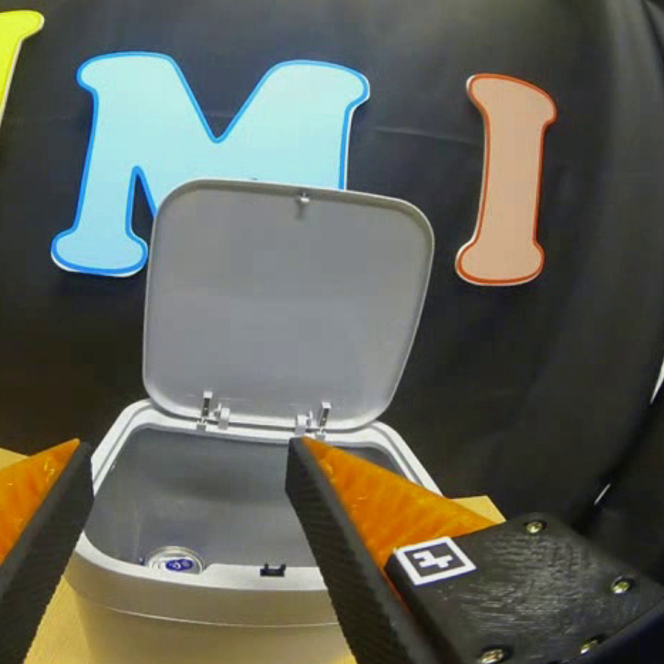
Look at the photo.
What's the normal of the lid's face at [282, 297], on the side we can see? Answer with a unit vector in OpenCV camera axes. (0.15, 0.39, -0.91)
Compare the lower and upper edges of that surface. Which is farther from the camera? Lower
